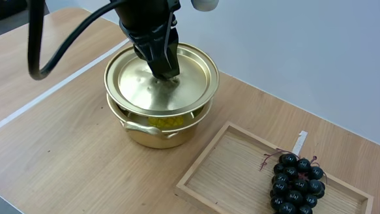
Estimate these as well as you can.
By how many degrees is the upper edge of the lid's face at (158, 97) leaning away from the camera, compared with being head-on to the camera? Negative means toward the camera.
42
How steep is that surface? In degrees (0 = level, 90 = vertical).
6 degrees
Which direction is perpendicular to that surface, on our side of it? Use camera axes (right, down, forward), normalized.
[0.08, -0.64, -0.76]
